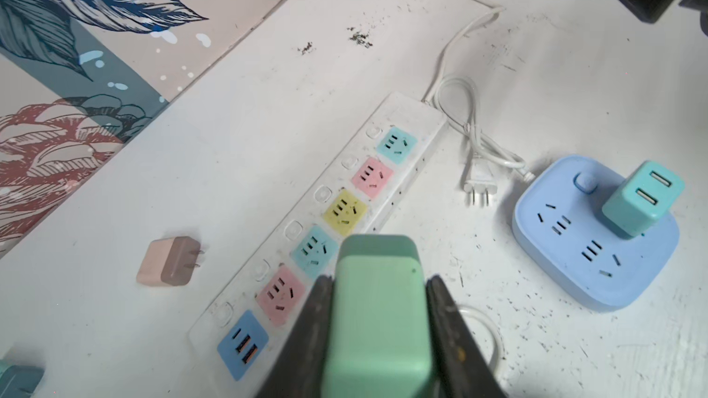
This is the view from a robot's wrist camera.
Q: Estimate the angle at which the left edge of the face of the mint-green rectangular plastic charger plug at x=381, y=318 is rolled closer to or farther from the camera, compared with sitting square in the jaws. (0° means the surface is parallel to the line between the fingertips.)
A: 0°
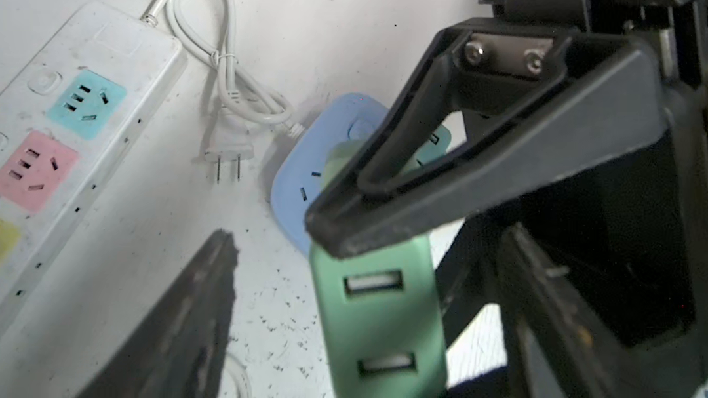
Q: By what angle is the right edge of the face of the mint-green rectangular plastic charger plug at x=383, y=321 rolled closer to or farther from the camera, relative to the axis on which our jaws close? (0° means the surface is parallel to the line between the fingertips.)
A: farther by 2°
